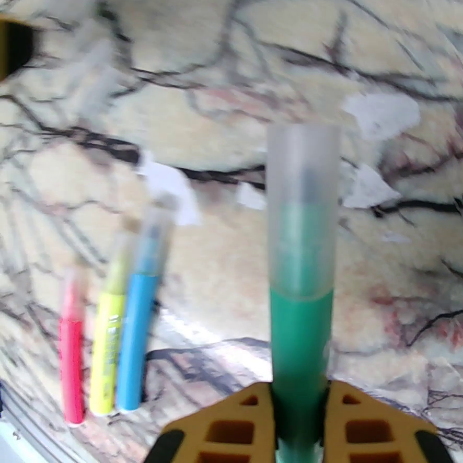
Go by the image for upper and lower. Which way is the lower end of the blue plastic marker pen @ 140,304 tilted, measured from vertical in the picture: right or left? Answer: left
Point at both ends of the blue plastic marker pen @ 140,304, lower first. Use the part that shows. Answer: 127,412 and 164,194
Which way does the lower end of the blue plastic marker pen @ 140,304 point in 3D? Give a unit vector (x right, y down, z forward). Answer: (-0.25, 0.97, 0.06)
